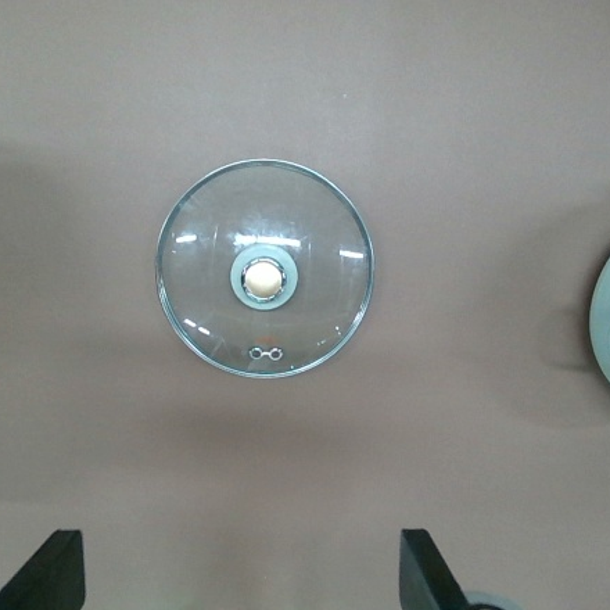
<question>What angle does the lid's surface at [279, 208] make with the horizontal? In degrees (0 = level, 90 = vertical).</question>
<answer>0 degrees</answer>
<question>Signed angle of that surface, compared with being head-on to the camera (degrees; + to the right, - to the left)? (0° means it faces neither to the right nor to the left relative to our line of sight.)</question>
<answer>0</answer>
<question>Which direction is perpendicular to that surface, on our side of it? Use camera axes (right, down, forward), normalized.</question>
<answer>x=0.05, y=0.15, z=-0.99</answer>
